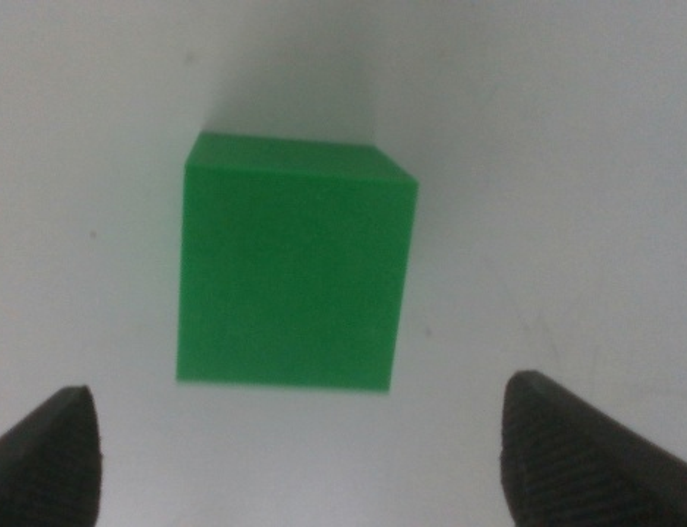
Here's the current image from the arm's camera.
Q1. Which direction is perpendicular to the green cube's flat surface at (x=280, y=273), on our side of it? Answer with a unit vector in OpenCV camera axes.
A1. (0.16, 0.31, -0.94)

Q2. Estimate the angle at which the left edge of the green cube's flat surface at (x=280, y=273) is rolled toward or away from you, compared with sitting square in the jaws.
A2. toward by 4 deg

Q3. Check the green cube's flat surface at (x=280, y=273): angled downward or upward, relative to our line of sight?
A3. down

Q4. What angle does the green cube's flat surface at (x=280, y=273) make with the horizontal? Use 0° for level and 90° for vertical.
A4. 1 deg

